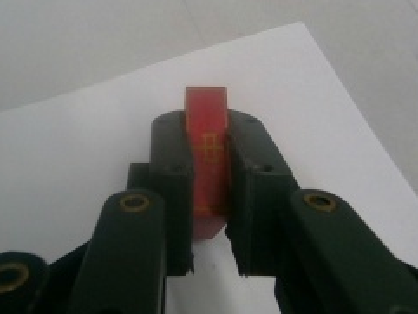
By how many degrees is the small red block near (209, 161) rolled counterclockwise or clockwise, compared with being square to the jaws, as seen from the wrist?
2° CCW.
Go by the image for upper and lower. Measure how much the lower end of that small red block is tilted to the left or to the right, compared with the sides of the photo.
4° right.
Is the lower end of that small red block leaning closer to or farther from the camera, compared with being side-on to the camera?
Closer.
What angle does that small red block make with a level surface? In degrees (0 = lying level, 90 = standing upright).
1°.
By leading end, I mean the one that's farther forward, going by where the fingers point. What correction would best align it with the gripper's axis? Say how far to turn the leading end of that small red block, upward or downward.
Turn it 47° down.
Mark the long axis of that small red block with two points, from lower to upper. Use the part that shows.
(214, 238) and (203, 86)
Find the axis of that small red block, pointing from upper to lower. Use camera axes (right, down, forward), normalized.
(0.06, 0.94, -0.34)
